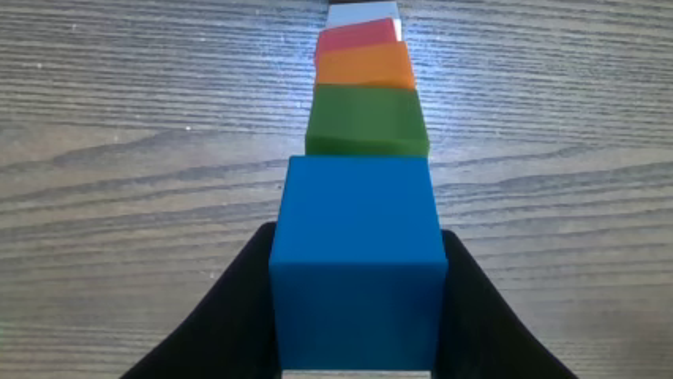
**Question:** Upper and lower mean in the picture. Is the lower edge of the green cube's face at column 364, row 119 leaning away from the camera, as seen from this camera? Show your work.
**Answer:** Normal (right, down, forward): x=-0.01, y=-0.75, z=-0.66
Result: No

